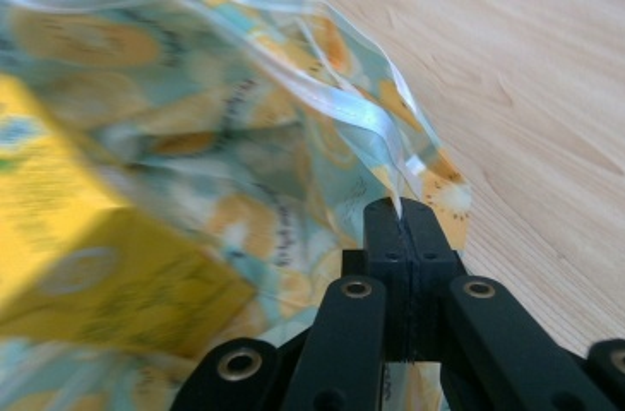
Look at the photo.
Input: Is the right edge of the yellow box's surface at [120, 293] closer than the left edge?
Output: No
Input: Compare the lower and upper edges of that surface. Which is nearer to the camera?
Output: Upper
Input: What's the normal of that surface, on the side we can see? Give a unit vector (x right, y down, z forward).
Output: x=0.70, y=0.58, z=-0.41
